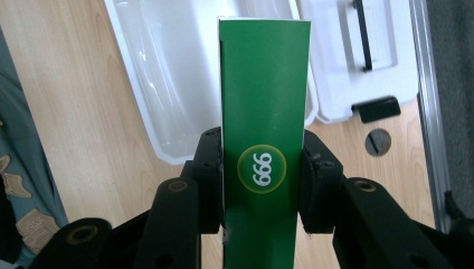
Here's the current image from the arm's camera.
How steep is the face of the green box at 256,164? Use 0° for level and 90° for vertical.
10 degrees.
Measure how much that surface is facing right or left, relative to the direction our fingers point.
1 degree left.
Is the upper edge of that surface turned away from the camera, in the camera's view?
No.
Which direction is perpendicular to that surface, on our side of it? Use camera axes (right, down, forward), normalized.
[-0.01, 0.20, -0.98]
